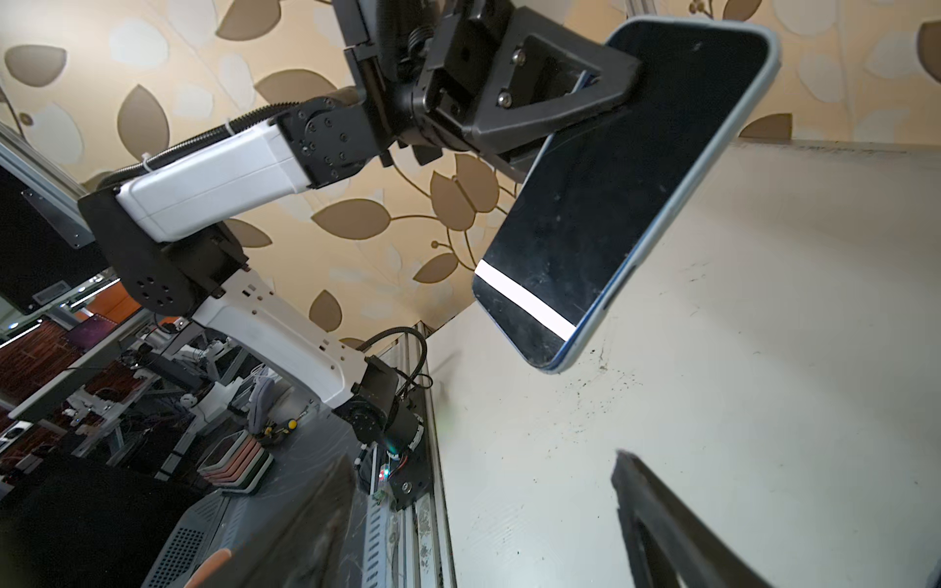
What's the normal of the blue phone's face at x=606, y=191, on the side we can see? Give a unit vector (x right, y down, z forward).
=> [-0.67, -0.13, -0.73]
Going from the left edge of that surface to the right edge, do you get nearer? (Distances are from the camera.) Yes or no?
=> yes
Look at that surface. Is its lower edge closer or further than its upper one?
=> closer
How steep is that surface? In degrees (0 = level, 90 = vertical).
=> 37 deg
